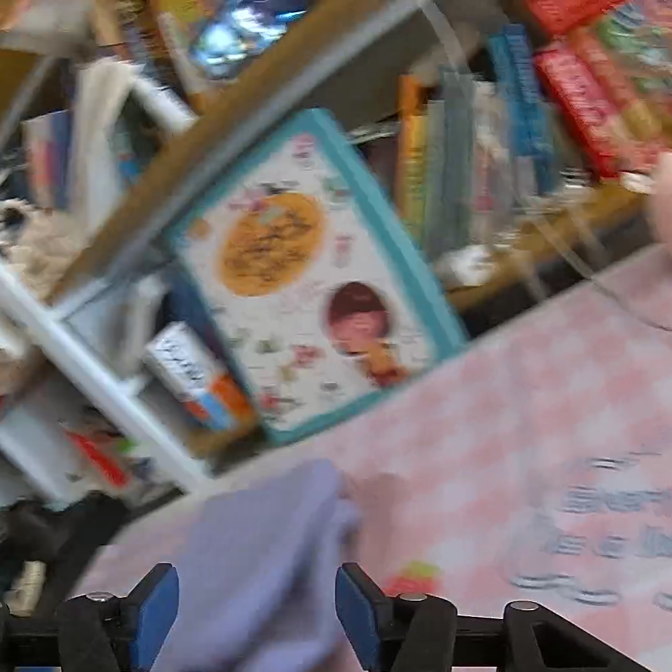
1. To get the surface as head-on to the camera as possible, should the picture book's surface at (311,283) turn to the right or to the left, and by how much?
turn it 30° right
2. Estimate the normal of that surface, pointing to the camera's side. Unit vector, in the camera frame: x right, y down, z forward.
(-0.46, 0.17, -0.87)
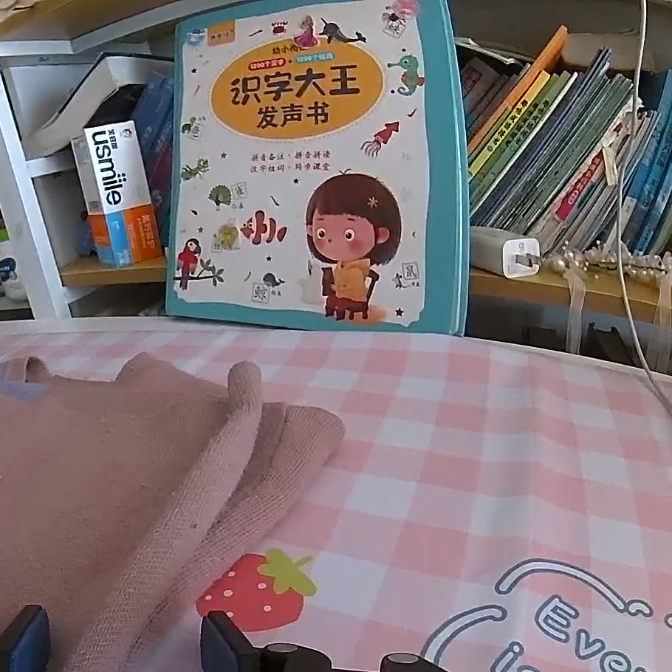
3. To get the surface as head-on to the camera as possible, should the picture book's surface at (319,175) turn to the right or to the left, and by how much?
turn it 25° right
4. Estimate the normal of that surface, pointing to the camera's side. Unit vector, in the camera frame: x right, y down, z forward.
(-0.37, -0.02, -0.93)
